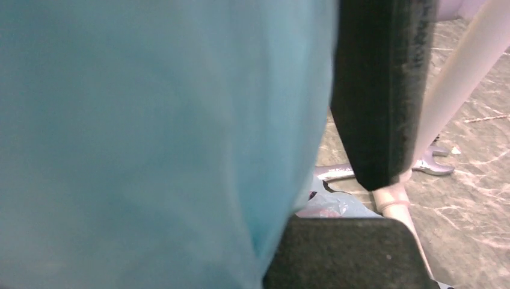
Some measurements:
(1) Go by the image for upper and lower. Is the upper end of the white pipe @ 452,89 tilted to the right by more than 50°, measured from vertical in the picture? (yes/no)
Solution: No
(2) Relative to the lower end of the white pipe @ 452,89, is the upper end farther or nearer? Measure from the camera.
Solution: Nearer
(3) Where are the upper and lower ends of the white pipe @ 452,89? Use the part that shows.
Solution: 507,0 and 411,158
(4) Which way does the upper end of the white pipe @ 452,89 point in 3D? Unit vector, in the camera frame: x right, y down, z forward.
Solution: (-0.09, -0.64, -0.76)
